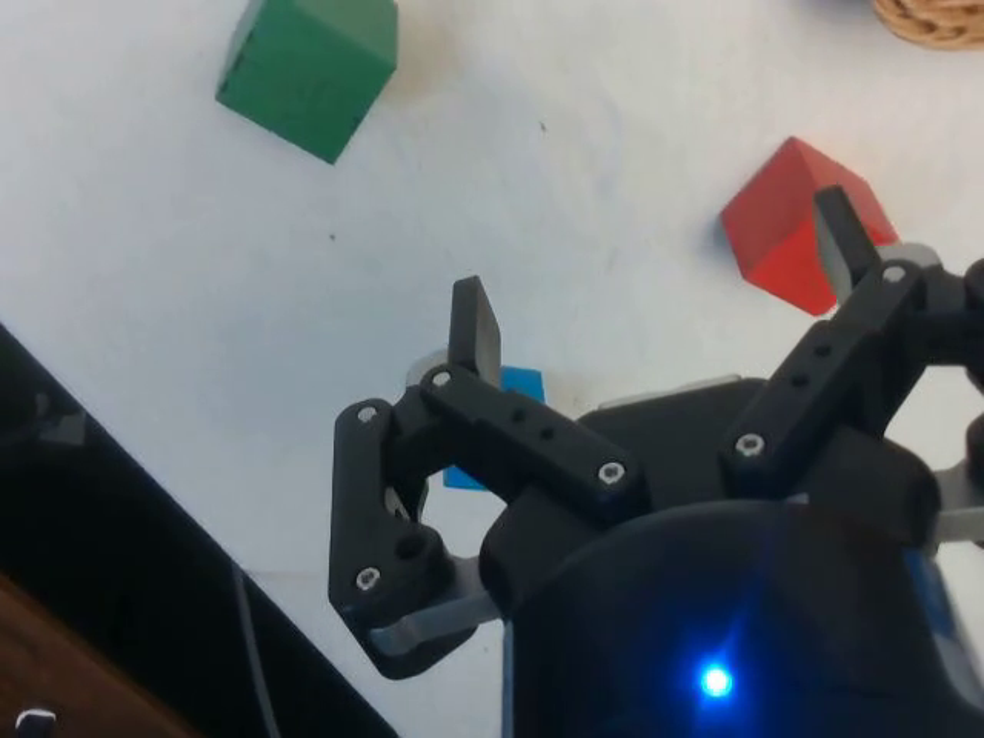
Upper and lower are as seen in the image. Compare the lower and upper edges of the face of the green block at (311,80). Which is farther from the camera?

lower

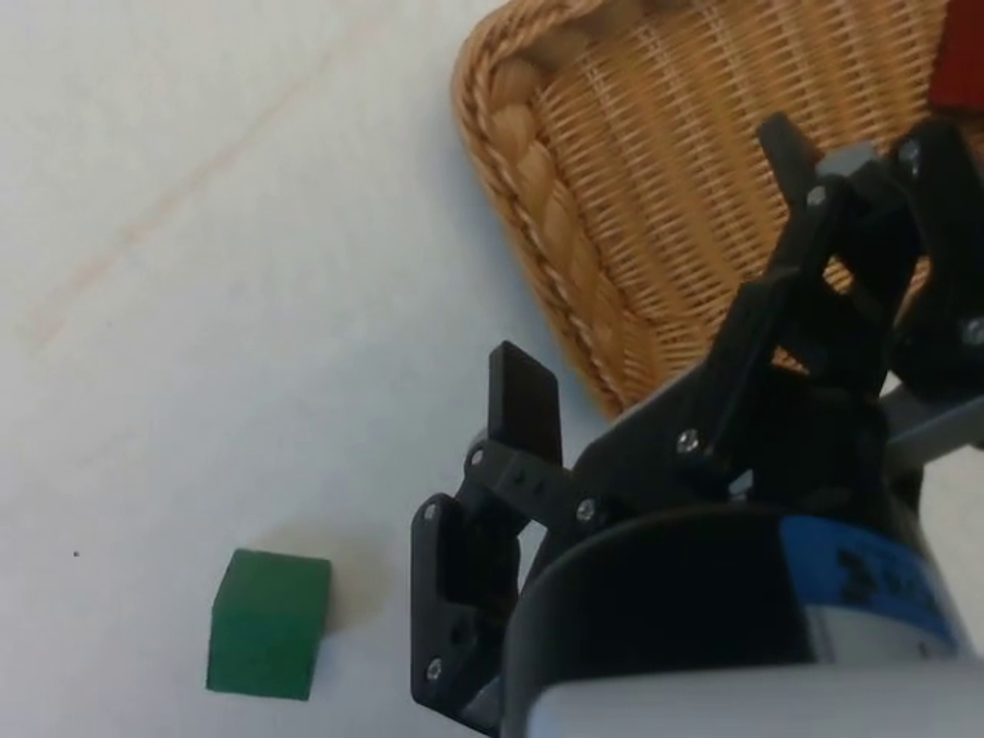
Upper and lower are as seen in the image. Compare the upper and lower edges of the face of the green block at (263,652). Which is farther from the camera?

lower

